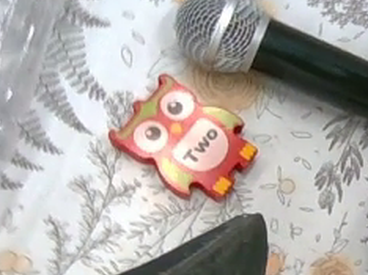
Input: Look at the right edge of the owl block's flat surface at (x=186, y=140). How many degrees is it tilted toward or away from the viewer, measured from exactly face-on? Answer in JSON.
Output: {"direction": "away", "degrees": 1}
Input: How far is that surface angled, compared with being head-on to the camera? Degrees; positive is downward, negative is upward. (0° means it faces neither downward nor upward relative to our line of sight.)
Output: -14
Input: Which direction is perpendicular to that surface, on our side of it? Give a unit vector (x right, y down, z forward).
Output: (0.01, -0.25, -0.97)
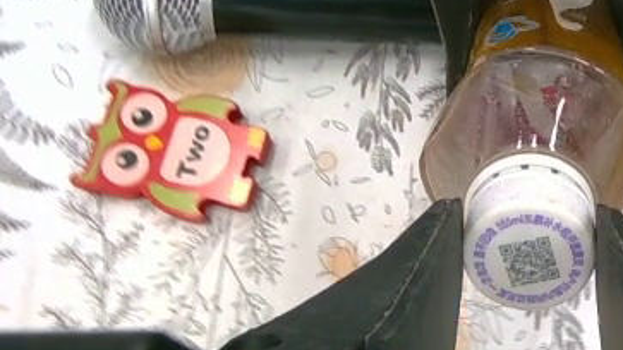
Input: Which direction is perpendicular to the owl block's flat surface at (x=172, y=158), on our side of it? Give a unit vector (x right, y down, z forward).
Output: (-0.04, -0.18, -0.98)
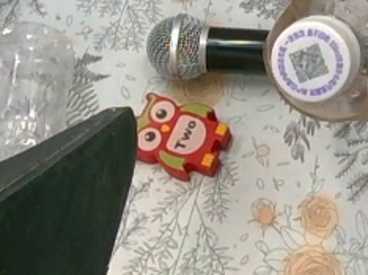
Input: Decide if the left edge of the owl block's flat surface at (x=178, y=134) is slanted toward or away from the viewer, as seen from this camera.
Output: away
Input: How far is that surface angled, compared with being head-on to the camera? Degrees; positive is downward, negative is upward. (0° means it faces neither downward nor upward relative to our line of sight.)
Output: -23
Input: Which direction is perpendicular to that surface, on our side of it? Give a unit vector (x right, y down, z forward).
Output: (-0.20, -0.38, -0.90)
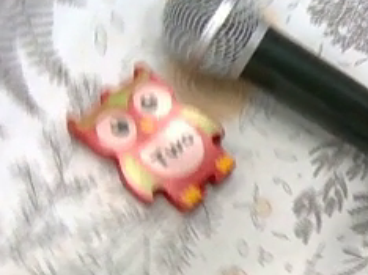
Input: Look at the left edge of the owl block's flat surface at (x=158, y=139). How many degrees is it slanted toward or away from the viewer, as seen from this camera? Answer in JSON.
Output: {"direction": "toward", "degrees": 4}
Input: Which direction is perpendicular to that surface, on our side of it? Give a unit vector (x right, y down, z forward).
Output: (0.10, -0.28, -0.95)
